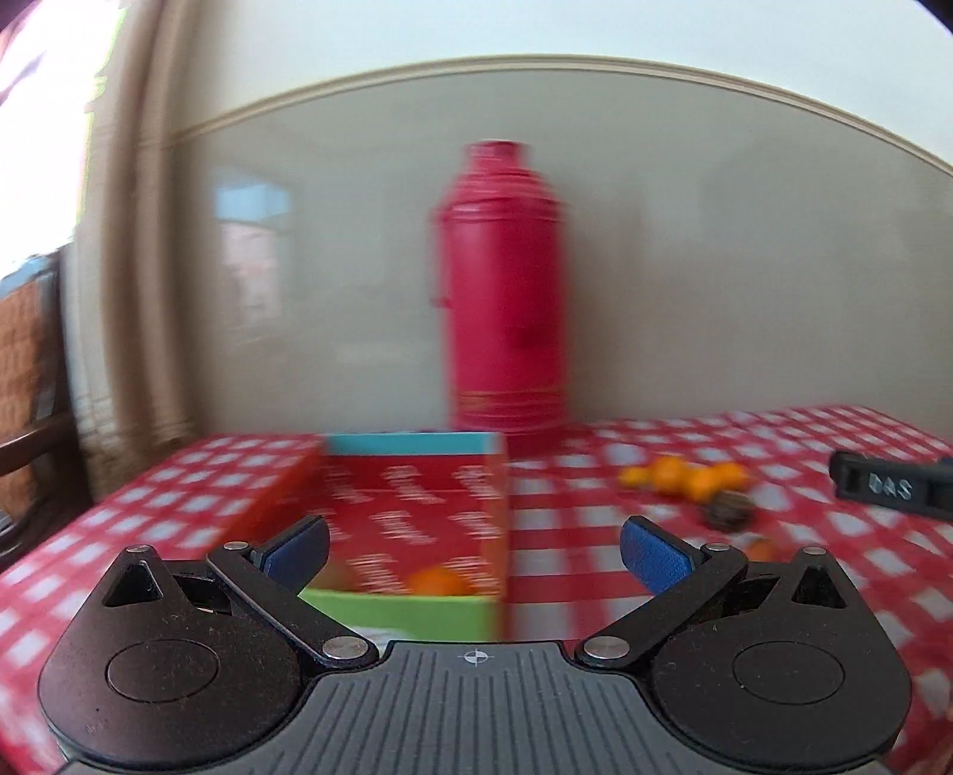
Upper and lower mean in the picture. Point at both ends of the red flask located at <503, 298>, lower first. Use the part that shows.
<511, 457> and <492, 140>
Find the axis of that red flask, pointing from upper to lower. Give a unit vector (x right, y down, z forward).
[0.07, 0.98, 0.21]
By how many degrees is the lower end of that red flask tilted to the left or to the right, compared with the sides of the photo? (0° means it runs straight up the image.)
4 degrees right
